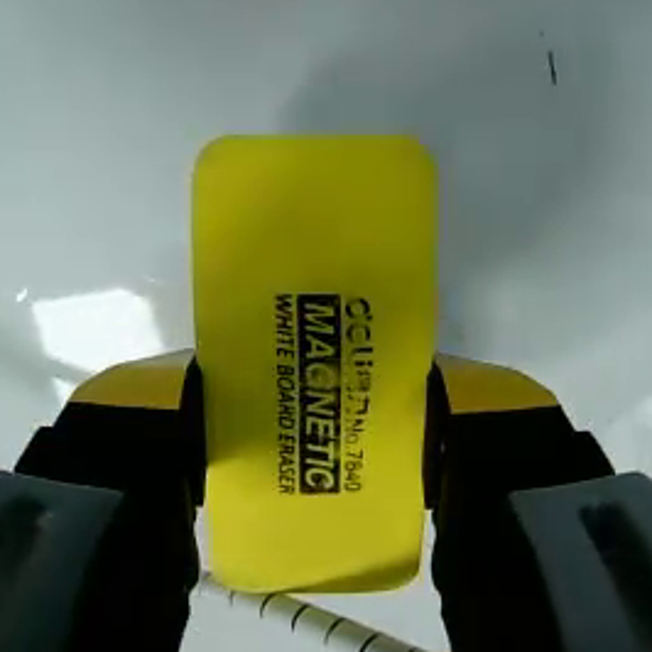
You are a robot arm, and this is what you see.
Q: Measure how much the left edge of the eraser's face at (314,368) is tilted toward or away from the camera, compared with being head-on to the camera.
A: toward by 1 degree
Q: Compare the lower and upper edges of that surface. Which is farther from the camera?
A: lower
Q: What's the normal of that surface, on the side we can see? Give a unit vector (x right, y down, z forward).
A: [0.04, 0.19, -0.98]
